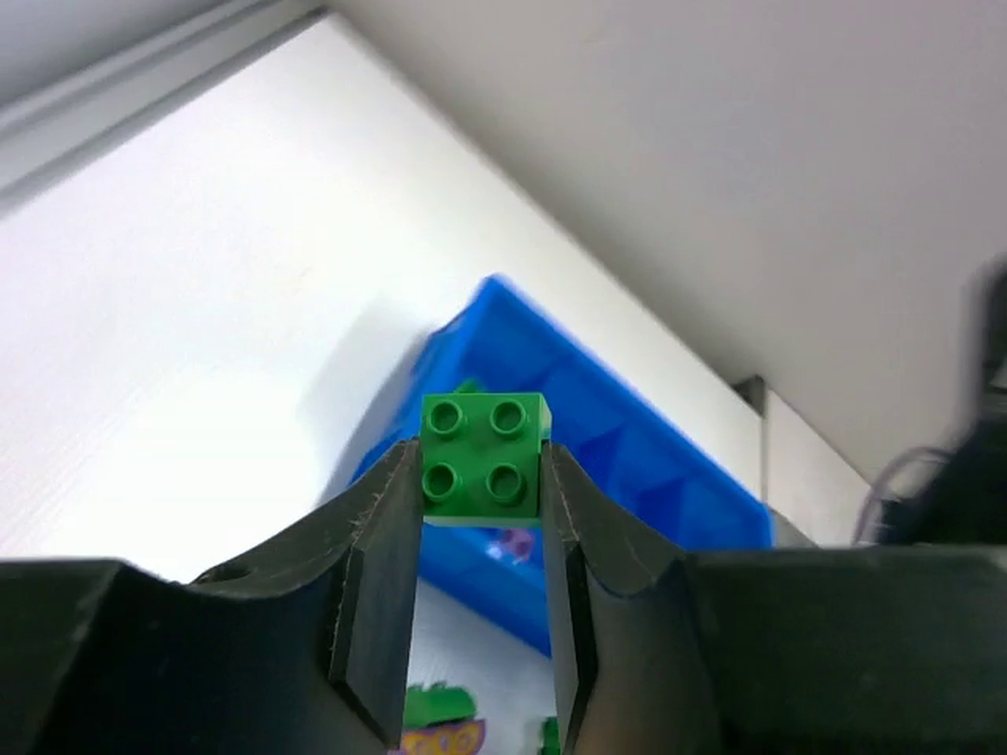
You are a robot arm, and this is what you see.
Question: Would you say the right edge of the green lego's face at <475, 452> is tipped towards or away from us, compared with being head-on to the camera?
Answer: towards

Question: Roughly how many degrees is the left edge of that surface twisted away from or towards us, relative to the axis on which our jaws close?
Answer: 6 degrees away

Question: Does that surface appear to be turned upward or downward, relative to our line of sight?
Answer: up

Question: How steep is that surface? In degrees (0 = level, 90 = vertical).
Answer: 45 degrees

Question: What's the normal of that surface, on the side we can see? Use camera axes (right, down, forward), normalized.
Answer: [-0.12, -0.40, -0.91]

